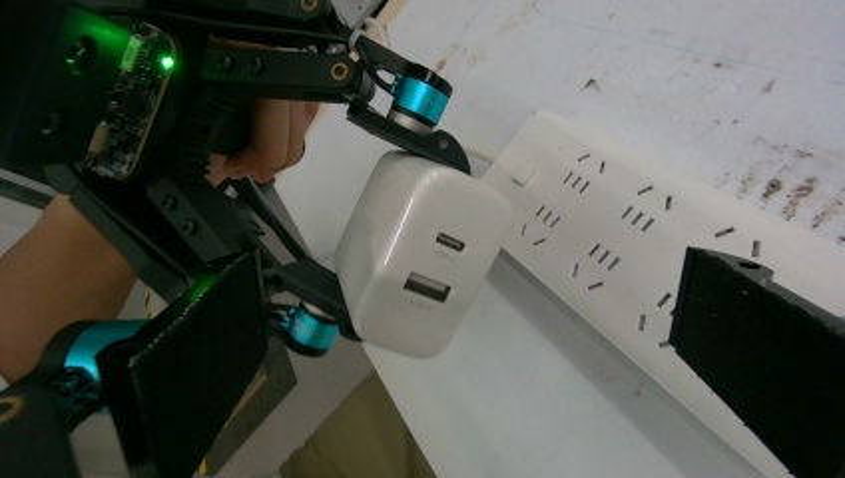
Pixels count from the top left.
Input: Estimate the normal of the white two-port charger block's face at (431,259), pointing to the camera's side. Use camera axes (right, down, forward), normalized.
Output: x=0.28, y=0.32, z=-0.91
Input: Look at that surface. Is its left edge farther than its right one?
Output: No
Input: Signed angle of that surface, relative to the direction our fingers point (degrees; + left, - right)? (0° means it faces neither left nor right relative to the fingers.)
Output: -16
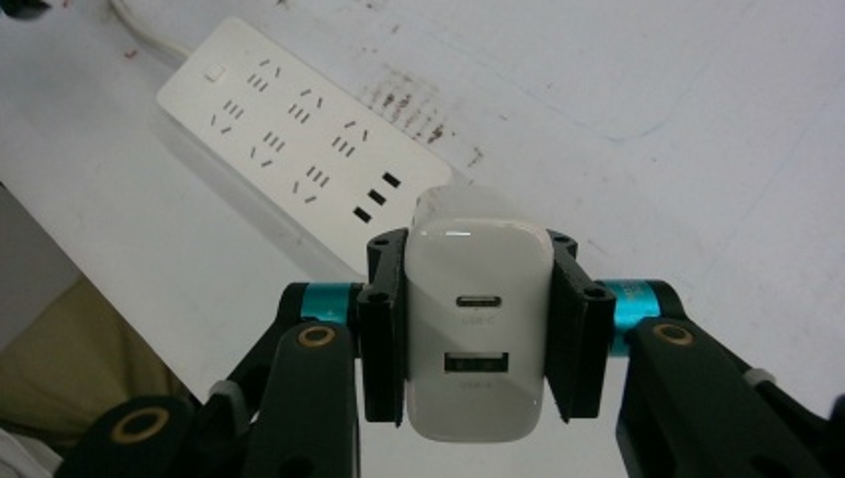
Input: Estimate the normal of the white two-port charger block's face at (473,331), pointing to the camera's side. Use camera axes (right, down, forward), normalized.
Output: x=0.01, y=0.25, z=-0.97
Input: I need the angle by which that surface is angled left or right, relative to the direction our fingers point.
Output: 0°
